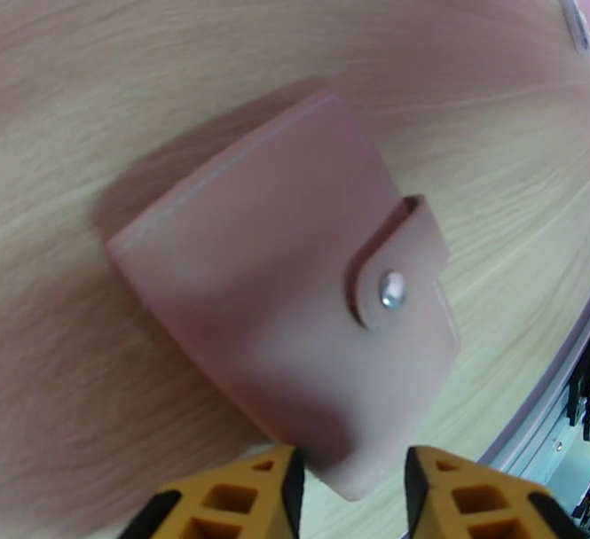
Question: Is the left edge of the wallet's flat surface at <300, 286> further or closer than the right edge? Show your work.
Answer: Normal (right, down, forward): [0.49, 0.08, -0.87]
Result: Closer

